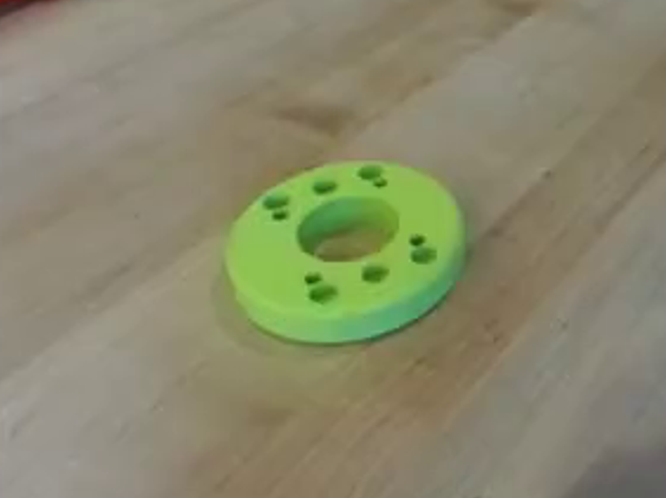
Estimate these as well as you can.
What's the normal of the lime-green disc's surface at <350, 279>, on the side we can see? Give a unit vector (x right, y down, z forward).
[-0.15, -0.69, -0.70]
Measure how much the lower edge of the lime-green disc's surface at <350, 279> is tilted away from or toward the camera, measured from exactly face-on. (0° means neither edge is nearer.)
toward the camera by 43°
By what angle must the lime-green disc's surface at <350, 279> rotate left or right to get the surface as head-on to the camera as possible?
turn it right by 11°
